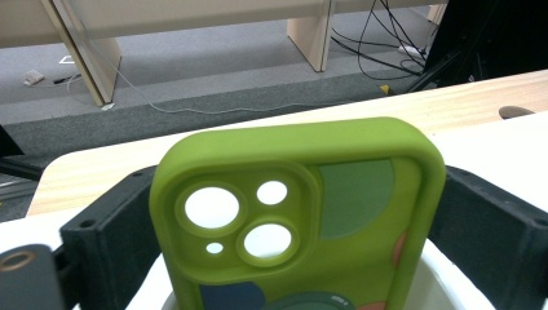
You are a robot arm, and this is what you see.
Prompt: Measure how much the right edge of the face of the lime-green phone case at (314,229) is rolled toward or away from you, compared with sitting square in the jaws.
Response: 5 deg away

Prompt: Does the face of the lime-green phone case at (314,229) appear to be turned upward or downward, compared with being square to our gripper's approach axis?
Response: down

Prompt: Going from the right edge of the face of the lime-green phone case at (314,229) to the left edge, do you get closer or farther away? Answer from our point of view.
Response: closer

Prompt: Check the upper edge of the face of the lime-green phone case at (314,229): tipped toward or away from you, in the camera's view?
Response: toward

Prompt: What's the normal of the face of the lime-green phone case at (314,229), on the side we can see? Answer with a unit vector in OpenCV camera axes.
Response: x=0.10, y=0.44, z=-0.89

